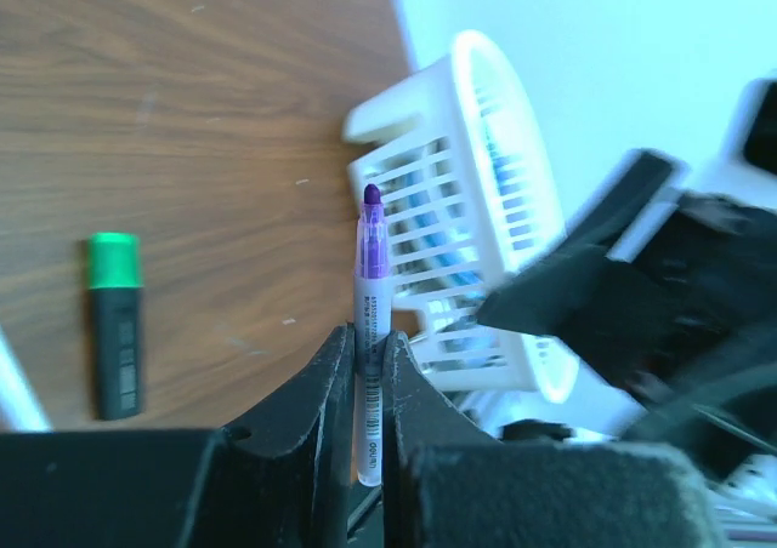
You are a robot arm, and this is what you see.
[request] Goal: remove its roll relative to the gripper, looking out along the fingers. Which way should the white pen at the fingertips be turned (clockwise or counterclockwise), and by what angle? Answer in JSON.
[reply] {"turn": "CCW", "degrees": 3}
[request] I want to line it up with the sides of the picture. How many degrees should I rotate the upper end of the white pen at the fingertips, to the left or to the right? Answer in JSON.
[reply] {"turn": "left", "degrees": 2}
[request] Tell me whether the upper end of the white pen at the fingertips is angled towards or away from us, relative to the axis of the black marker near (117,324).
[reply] Towards.
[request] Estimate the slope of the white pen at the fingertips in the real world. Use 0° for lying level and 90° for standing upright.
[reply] 24 degrees.
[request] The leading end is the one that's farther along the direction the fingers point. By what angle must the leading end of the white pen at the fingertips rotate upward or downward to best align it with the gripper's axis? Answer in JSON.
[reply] {"turn": "down", "degrees": 63}
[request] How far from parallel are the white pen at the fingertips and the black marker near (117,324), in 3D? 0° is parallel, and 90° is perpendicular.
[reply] 29 degrees.
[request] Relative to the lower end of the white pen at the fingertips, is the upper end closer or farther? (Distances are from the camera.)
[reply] Closer.
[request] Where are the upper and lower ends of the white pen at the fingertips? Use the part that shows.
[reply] (376,184) and (365,485)
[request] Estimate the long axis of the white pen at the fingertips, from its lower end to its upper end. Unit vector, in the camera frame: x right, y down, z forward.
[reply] [0.04, -0.92, -0.39]
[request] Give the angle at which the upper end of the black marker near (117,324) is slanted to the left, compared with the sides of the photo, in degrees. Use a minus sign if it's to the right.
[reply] 3
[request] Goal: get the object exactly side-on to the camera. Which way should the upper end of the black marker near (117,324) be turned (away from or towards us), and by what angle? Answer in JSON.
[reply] {"turn": "towards", "degrees": 2}
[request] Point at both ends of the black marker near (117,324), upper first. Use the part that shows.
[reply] (112,233) and (122,418)
